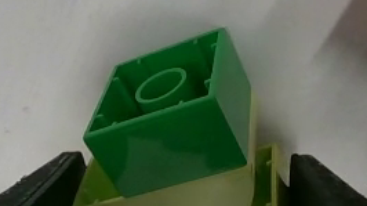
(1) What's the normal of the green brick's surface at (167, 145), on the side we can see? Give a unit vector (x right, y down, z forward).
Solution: x=-0.15, y=0.50, z=-0.85
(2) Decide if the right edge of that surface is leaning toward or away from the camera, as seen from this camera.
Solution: Toward.
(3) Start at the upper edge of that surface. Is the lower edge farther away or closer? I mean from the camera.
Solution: Farther away.
